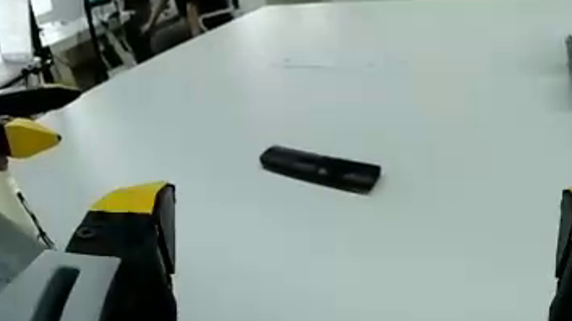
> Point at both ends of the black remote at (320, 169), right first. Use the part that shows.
(379, 181) and (261, 155)
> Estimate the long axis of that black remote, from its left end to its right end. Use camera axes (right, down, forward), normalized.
x=0.80, y=0.19, z=-0.56
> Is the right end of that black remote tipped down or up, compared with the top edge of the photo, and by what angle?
12° down
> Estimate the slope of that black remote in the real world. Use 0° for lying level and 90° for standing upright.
0°
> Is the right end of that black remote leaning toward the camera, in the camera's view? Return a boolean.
True
